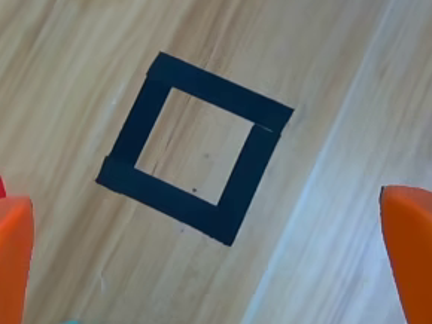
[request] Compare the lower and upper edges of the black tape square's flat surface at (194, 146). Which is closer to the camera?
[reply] Lower.
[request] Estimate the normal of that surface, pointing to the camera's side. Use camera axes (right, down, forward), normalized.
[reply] [-0.07, -0.17, -0.98]
